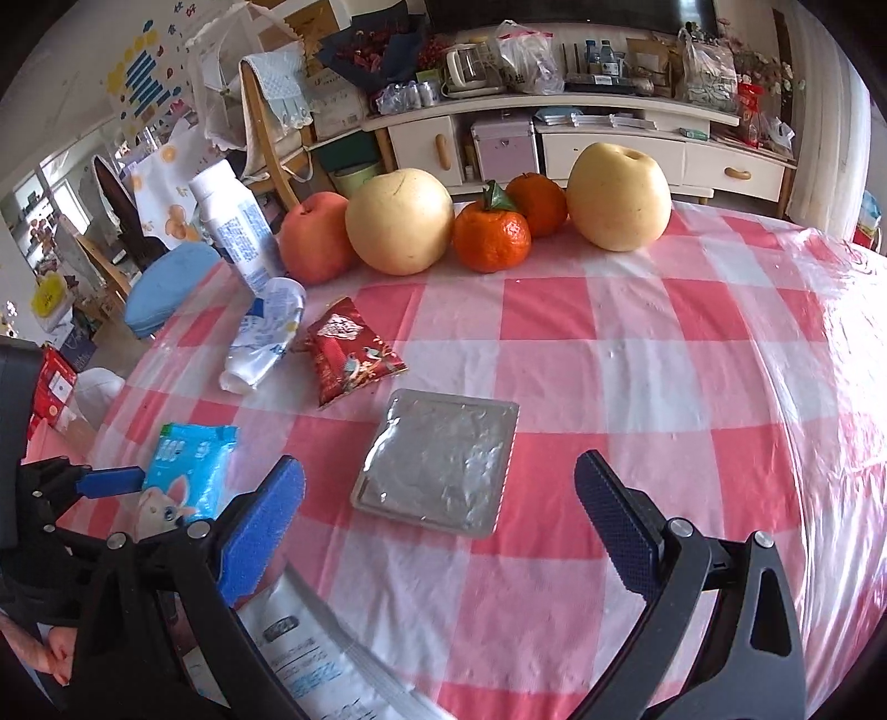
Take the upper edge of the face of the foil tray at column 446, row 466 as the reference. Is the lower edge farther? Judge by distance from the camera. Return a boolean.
False
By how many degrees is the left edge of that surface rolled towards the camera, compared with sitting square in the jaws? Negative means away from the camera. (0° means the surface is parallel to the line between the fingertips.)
-8
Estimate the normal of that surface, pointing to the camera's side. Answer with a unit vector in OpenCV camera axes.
(-0.13, -0.63, -0.76)
